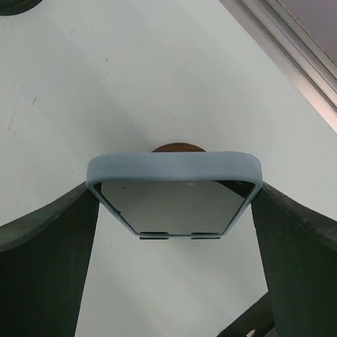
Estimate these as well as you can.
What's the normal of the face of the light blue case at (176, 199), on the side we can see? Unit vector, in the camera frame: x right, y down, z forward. (0.00, 0.93, -0.36)
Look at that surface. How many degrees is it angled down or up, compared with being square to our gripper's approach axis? 15° down
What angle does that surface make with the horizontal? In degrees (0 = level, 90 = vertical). 70°
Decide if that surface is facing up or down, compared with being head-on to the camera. down
